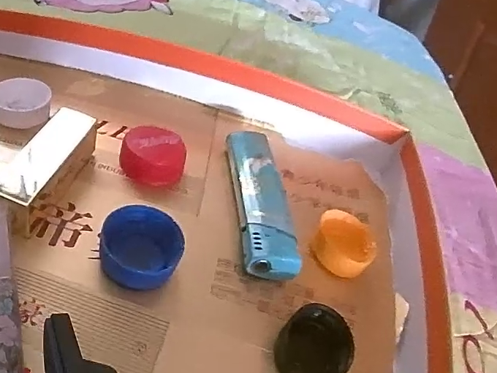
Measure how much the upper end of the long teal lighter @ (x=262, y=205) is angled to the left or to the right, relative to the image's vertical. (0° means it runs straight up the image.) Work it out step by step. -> Ends: upper (x=245, y=129); lower (x=274, y=282)
Result: Left by 11 degrees
